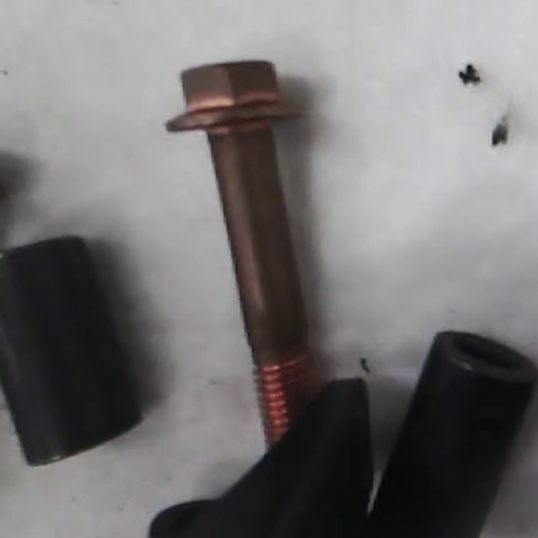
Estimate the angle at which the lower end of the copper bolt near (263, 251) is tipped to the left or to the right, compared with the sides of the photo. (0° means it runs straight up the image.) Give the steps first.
Ends: lower (299, 438); upper (225, 62)
Result: Right by 11°.
